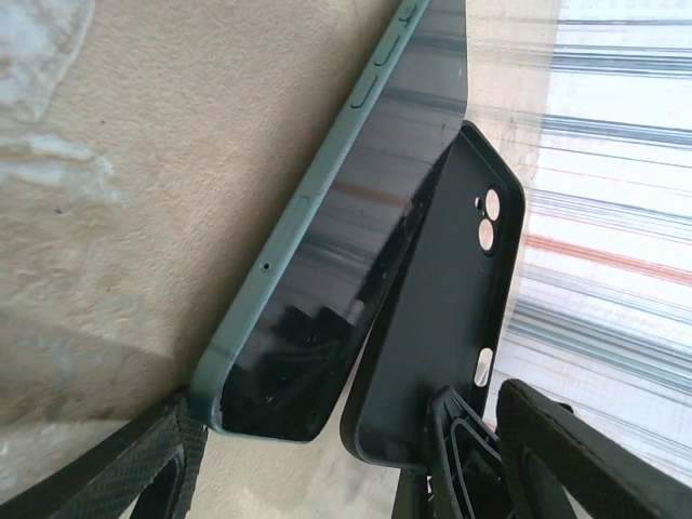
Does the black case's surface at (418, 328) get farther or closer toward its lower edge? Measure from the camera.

farther

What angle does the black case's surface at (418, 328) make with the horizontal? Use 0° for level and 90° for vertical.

15 degrees

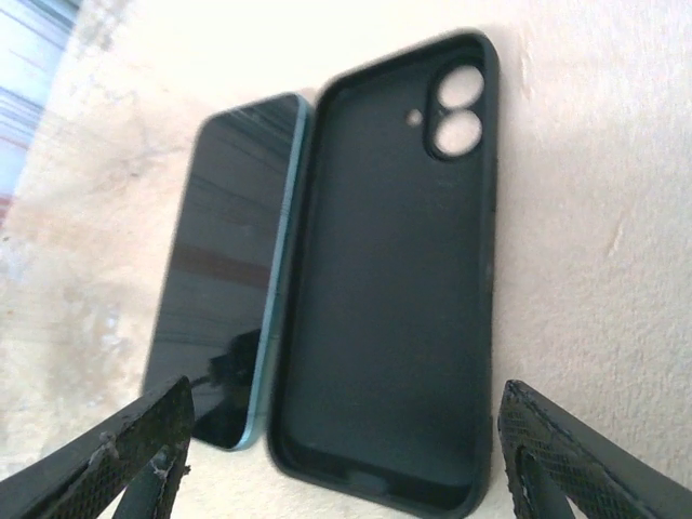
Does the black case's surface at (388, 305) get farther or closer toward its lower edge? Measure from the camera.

closer

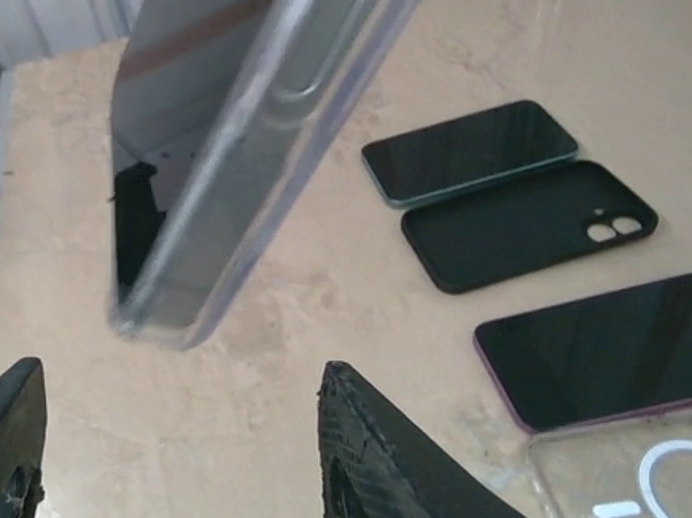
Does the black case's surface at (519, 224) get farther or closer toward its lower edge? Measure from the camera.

closer

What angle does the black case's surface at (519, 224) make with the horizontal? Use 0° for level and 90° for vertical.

2 degrees

